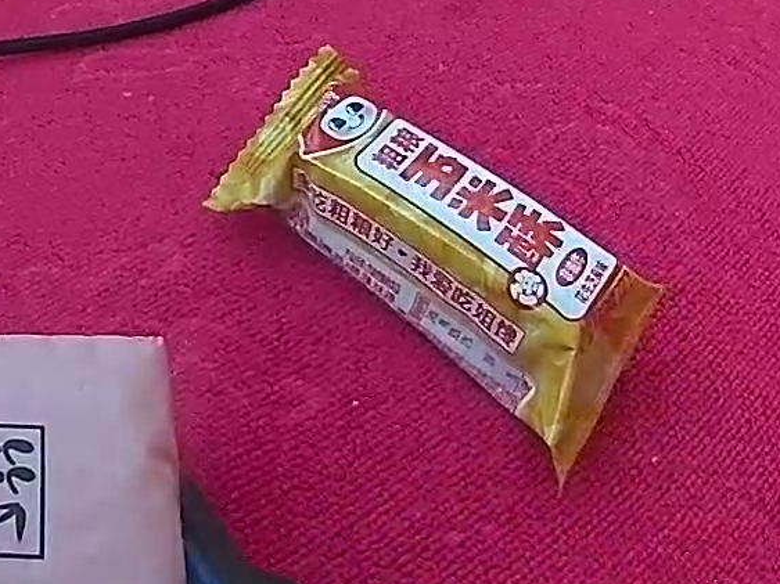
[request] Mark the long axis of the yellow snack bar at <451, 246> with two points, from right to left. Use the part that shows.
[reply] <627, 393> and <260, 113>
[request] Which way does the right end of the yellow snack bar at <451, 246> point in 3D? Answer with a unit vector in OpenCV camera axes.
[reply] [0.78, 0.58, -0.25]
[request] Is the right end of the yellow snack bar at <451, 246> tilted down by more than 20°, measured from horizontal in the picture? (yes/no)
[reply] yes
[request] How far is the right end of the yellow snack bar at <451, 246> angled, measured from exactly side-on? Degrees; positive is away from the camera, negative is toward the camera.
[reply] -14
